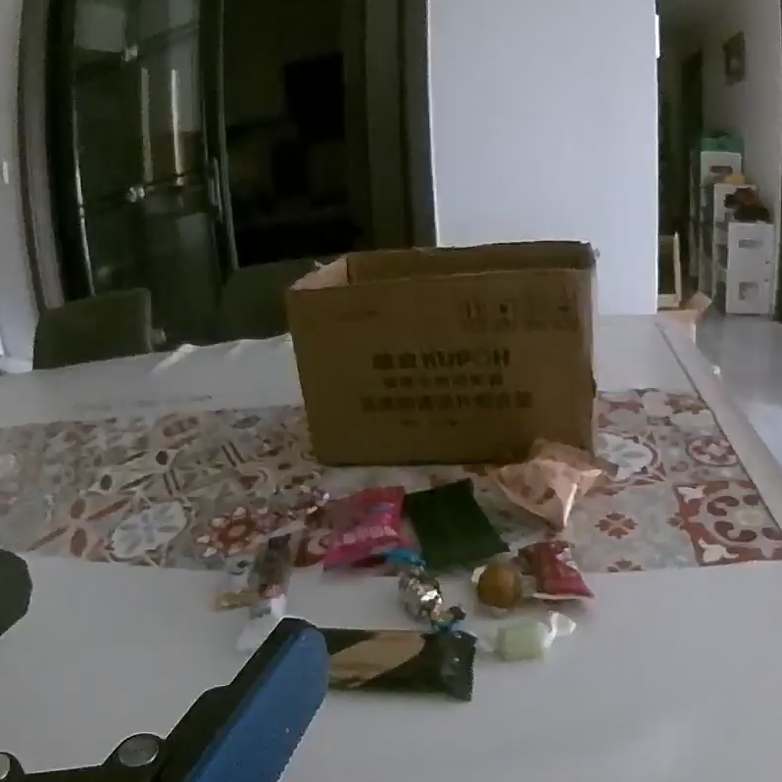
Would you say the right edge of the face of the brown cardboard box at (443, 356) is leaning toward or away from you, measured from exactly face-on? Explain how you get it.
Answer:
Normal (right, down, forward): x=-0.26, y=0.40, z=-0.88
Result: Toward me.
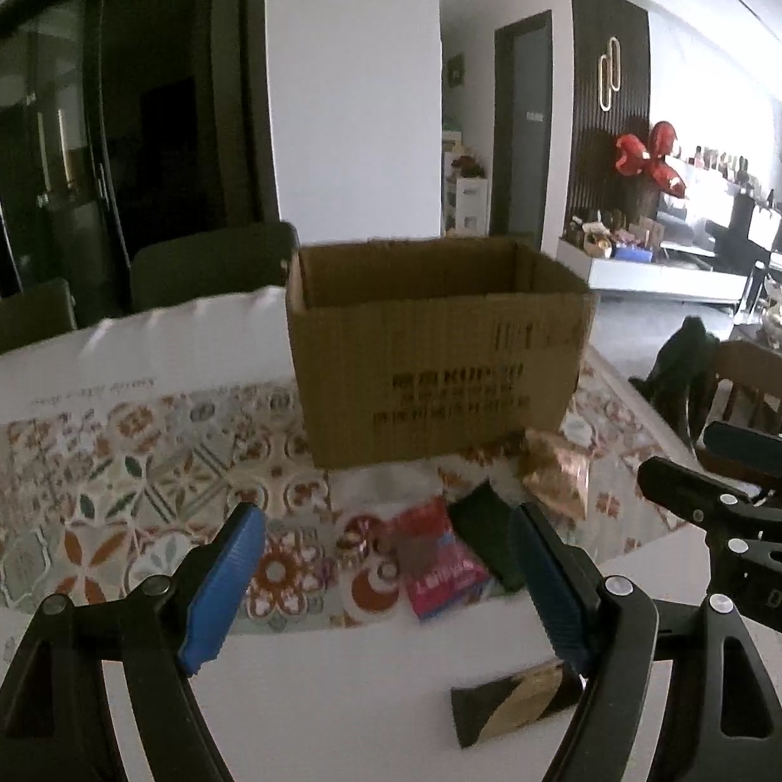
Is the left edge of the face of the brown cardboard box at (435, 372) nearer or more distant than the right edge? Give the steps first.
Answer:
Normal (right, down, forward): x=0.15, y=0.62, z=-0.77
Result: Nearer.
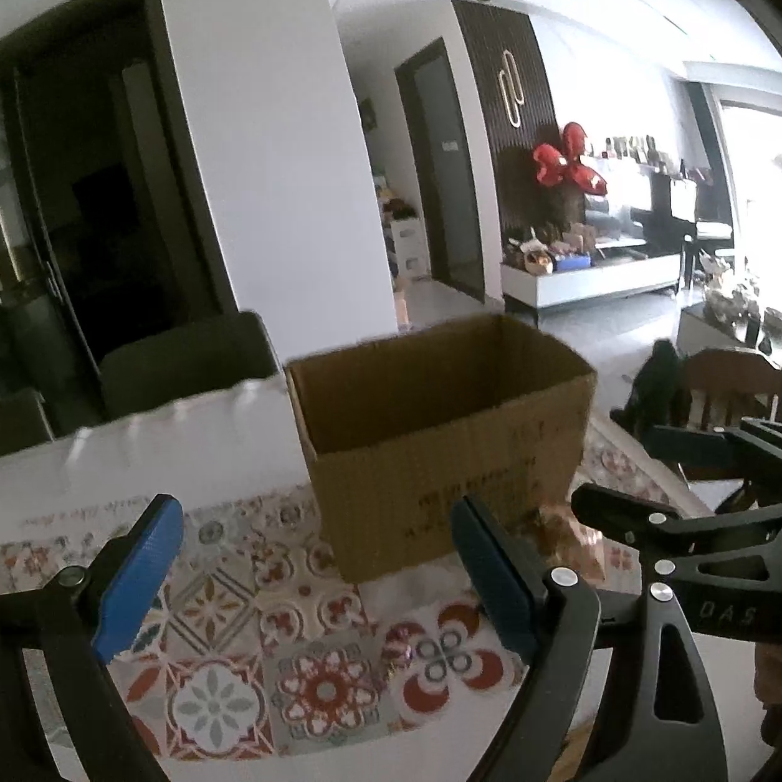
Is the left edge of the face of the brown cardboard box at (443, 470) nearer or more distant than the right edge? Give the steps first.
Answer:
Normal (right, down, forward): x=0.32, y=0.49, z=-0.81
Result: Nearer.
